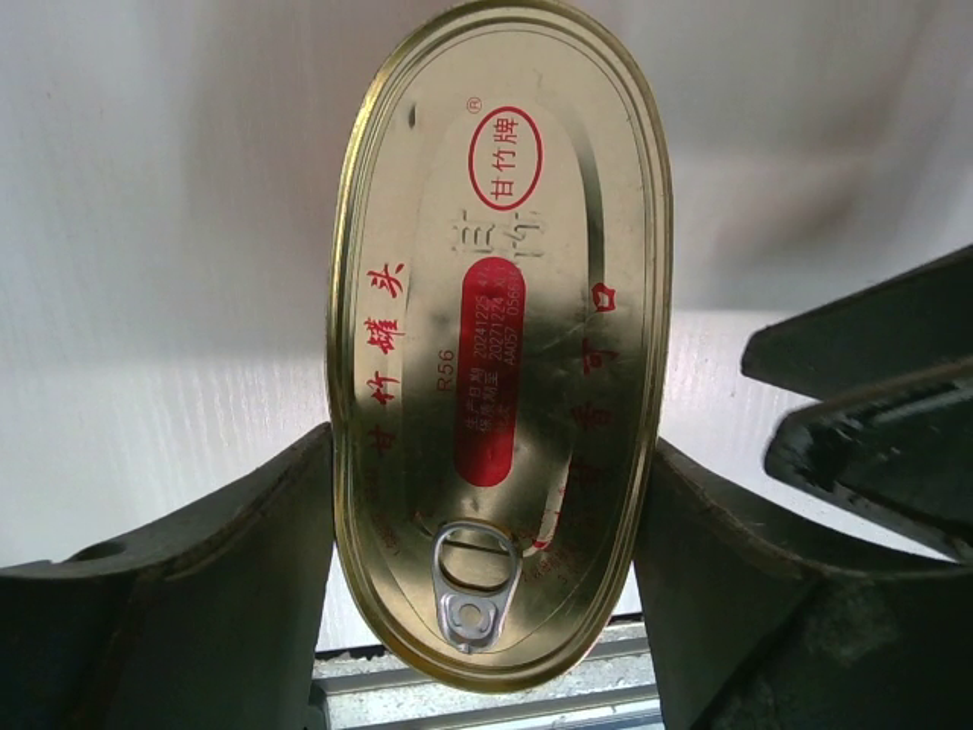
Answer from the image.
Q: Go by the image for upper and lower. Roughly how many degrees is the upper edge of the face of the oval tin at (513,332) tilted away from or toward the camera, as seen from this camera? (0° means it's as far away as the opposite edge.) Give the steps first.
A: Normal (right, down, forward): (-0.19, 0.15, -0.97)
Result: 6 deg toward.
